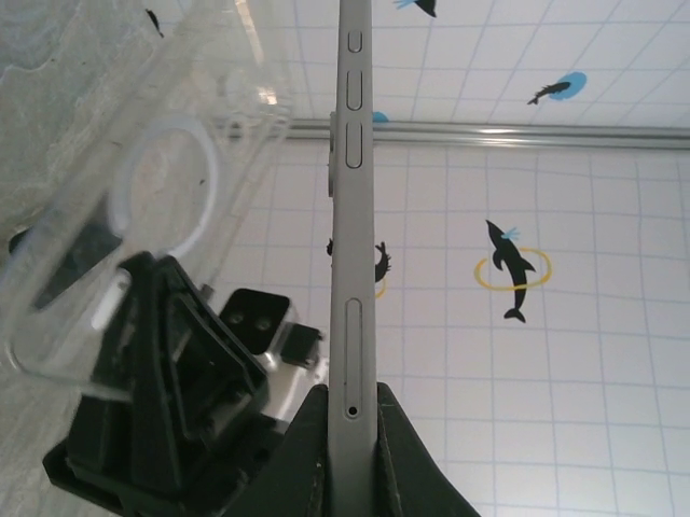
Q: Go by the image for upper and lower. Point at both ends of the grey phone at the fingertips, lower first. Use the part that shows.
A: 351,516 and 354,0
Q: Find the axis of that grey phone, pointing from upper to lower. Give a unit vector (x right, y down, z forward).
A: x=-0.01, y=0.94, z=-0.35
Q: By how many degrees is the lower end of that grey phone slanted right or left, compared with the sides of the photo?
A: 0°
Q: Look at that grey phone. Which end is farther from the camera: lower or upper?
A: upper
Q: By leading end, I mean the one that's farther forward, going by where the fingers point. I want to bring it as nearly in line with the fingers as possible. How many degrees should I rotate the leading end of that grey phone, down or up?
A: turn it 43° down
